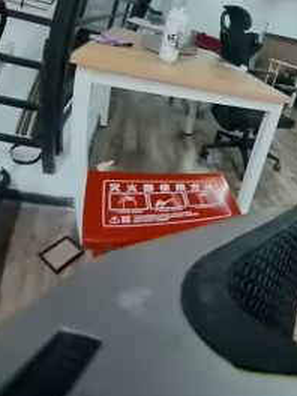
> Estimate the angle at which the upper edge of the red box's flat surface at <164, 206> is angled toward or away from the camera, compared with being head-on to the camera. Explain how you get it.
Normal (right, down, forward): (0.09, -0.65, -0.75)
Result: 40° away
